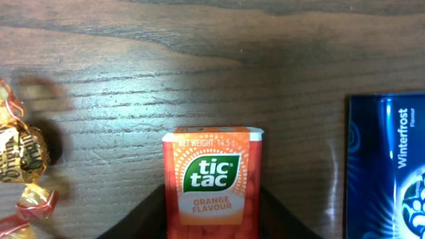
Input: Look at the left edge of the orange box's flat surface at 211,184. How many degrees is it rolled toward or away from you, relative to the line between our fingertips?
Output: 5 degrees toward me.
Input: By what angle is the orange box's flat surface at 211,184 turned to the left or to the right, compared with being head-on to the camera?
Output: 2 degrees to the right.
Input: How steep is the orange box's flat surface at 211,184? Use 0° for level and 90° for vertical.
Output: 2 degrees.
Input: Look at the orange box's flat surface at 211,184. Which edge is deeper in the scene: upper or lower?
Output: The lower edge.
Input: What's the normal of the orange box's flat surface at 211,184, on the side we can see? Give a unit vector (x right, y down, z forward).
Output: x=0.04, y=0.08, z=-1.00
